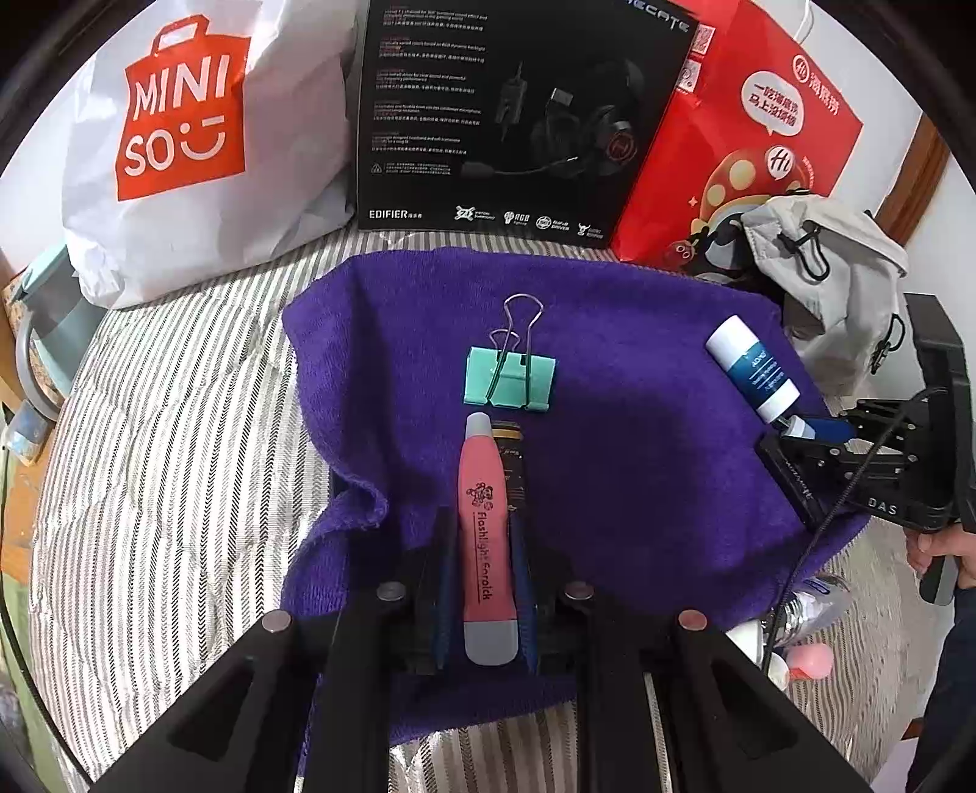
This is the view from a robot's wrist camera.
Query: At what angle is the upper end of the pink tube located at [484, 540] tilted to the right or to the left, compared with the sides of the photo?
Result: 3° left
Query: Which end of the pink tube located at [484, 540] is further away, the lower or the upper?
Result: upper
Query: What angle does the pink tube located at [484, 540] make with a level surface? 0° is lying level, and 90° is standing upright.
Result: 0°
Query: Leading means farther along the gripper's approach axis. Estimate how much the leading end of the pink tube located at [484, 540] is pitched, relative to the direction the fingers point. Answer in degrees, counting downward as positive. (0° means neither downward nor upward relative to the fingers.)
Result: -45
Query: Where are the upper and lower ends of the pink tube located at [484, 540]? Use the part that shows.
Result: [477, 413] and [492, 665]
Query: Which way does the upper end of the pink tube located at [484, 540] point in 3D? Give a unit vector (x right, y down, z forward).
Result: x=-0.06, y=-0.83, z=0.55
